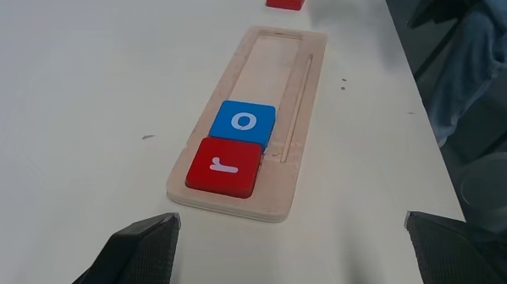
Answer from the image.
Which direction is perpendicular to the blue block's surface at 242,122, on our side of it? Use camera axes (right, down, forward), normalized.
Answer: [-0.02, -0.75, -0.66]
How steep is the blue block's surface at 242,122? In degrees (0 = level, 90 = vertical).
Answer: 2°
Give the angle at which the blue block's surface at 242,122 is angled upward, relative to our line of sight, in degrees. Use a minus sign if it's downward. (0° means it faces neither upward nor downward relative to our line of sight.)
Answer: 52
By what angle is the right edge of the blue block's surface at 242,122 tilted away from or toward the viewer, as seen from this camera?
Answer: toward by 4°
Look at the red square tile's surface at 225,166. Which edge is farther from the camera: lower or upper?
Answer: upper
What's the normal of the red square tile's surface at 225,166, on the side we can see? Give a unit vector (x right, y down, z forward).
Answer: [-0.01, -0.72, -0.69]
